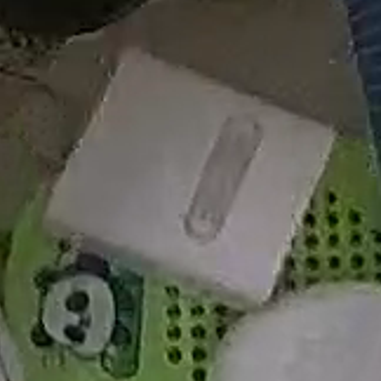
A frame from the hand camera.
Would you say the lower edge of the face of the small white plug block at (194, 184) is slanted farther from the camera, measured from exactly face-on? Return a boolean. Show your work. Normal (right, down, forward): [0.14, -0.20, -0.97]
Result: false
